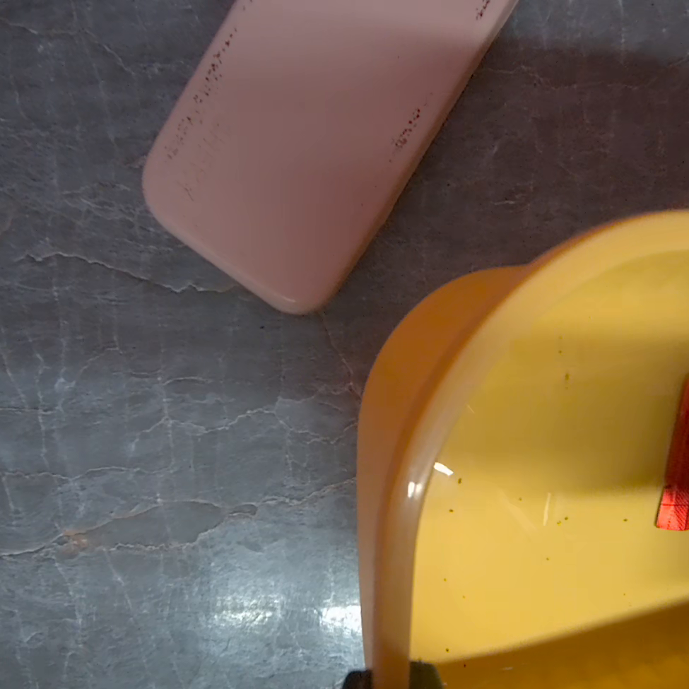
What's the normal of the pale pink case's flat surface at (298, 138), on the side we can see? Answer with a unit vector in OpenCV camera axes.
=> [0.01, -0.02, -1.00]
